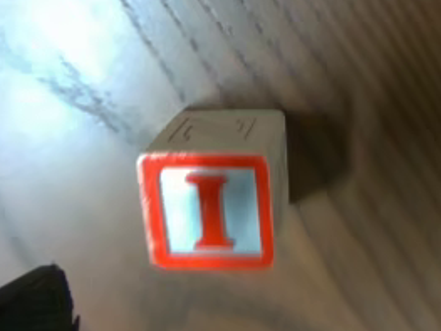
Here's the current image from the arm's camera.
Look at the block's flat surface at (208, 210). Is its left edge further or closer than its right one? Further.
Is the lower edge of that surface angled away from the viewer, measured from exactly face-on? Yes.
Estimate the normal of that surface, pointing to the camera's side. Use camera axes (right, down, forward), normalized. x=-0.20, y=0.40, z=-0.90
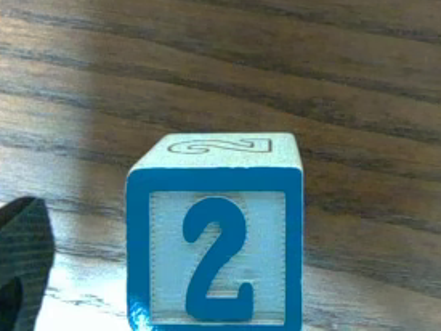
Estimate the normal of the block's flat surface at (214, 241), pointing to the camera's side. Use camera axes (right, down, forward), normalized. x=-0.08, y=0.20, z=-0.98
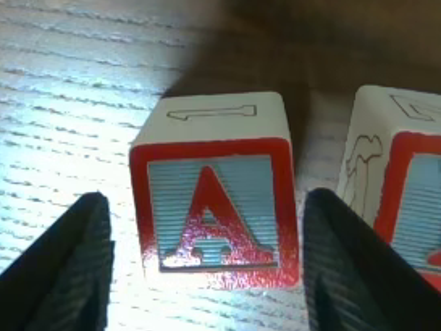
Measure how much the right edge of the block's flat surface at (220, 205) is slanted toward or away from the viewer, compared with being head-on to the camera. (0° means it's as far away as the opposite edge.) Toward by 2 degrees.
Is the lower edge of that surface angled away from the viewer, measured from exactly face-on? Yes.
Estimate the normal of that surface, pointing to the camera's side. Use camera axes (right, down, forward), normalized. x=-0.03, y=0.33, z=-0.94
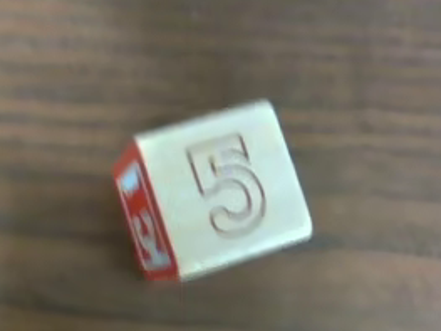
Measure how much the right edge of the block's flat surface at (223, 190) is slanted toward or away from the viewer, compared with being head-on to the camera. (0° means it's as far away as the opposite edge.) Away by 21 degrees.
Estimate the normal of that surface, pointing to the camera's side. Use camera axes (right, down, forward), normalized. x=0.35, y=-0.21, z=-0.91
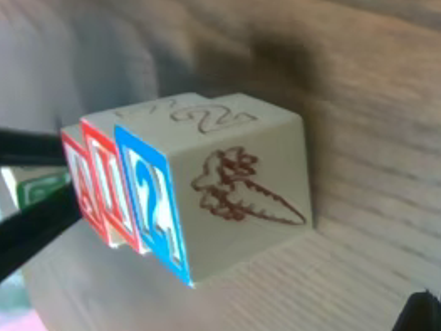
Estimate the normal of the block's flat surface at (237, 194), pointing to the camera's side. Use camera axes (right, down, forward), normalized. x=0.42, y=0.28, z=-0.86
